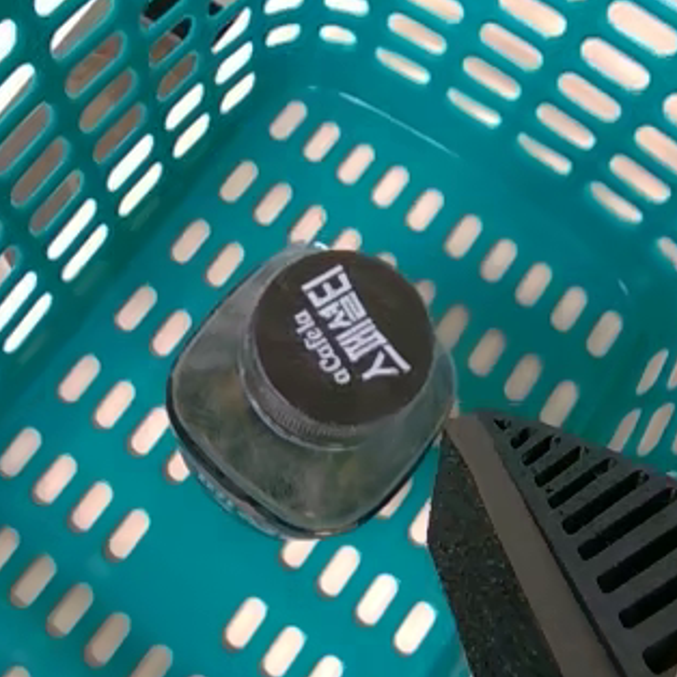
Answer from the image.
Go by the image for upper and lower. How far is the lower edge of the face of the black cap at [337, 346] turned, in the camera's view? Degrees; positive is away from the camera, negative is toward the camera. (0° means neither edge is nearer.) -16
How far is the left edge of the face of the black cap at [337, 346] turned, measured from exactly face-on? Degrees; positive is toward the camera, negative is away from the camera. 10
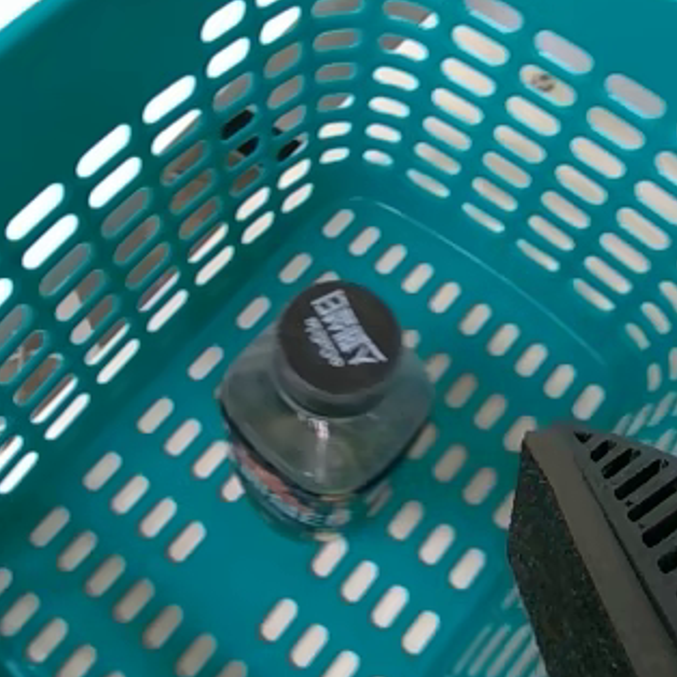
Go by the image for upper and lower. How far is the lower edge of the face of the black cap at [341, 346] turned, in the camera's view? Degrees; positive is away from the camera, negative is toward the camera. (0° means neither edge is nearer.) -25
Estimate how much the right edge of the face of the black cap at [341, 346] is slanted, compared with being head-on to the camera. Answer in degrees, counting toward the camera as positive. -7
